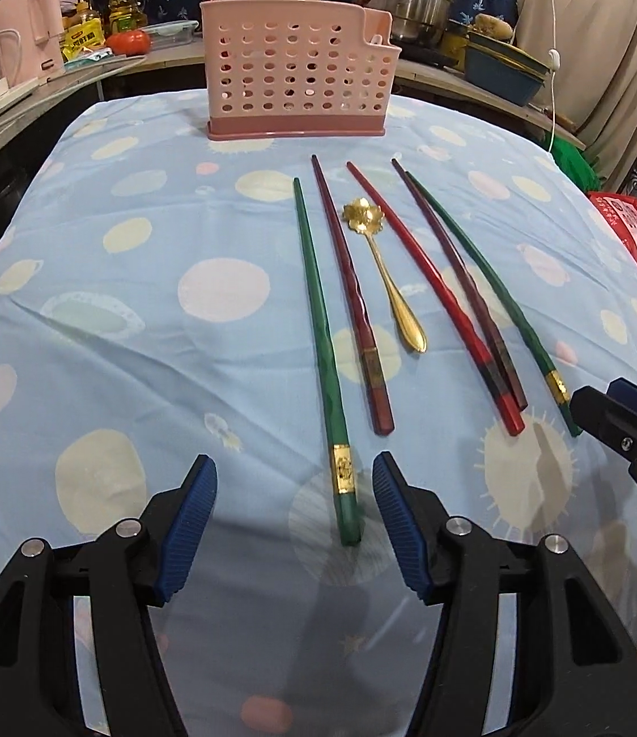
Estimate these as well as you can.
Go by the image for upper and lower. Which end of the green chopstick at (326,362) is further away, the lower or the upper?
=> upper
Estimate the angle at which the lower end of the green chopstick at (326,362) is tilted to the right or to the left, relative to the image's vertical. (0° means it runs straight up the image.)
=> 9° right
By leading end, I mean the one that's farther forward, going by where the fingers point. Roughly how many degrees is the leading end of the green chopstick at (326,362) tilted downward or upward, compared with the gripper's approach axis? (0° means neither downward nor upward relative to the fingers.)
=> 45° up
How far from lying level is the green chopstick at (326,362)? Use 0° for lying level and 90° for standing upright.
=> 1°
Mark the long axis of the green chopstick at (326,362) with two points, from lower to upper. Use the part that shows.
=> (350,546) and (294,178)
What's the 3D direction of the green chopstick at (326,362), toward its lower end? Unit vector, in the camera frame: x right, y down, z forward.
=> (0.12, 0.86, -0.49)
